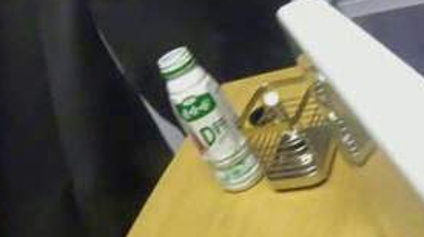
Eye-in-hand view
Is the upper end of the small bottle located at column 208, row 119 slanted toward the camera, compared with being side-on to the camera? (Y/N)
Y
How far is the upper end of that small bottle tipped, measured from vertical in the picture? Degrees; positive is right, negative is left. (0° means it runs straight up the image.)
-30
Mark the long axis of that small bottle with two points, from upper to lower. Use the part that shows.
column 170, row 50 and column 248, row 187
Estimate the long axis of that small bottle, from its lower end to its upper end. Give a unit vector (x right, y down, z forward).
(-0.44, -0.87, -0.21)
